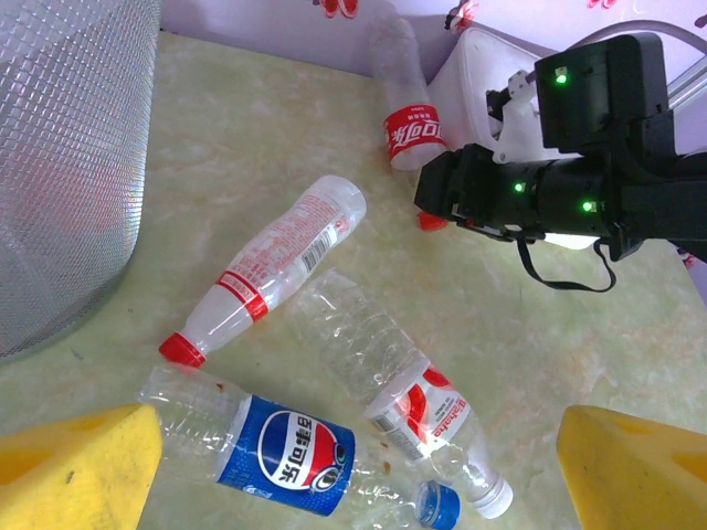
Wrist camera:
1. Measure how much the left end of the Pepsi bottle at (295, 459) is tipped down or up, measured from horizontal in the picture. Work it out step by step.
Ends: left (138, 396); right (457, 522)
Result: 22 degrees up
